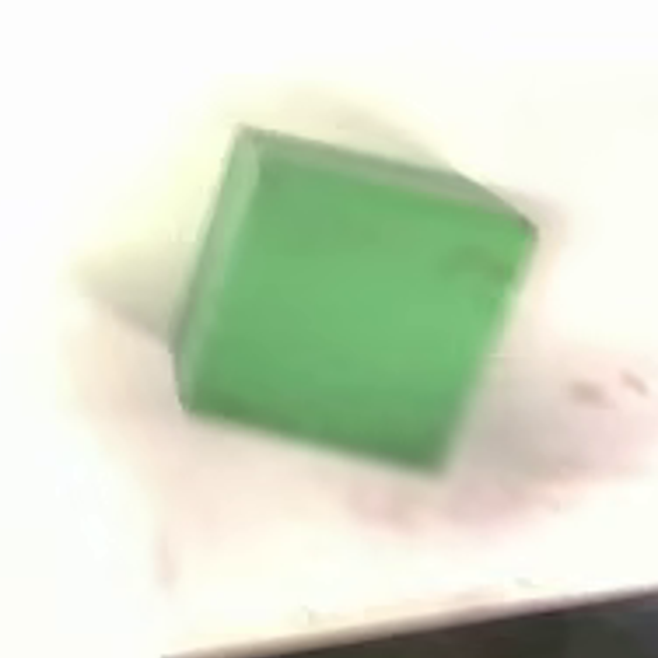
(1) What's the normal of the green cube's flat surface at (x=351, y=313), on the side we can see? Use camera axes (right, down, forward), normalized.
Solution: [0.11, 0.29, -0.95]
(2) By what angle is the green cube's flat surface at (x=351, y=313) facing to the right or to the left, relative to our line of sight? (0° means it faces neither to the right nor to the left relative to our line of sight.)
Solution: right by 7 deg
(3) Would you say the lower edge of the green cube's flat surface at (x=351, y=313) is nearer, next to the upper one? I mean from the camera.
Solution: no
